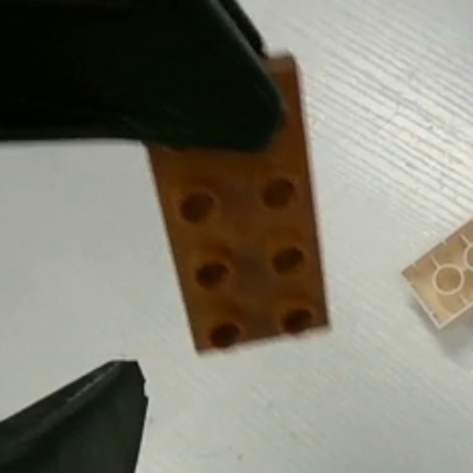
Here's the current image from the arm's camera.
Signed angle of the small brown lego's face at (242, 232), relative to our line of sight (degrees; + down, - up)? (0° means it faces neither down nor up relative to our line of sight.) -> 25
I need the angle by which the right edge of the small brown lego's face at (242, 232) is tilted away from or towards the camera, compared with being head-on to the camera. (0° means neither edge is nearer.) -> Away from the camera by 7 deg
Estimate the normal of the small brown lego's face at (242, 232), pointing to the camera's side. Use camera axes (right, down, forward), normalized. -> (0.10, 0.42, -0.90)
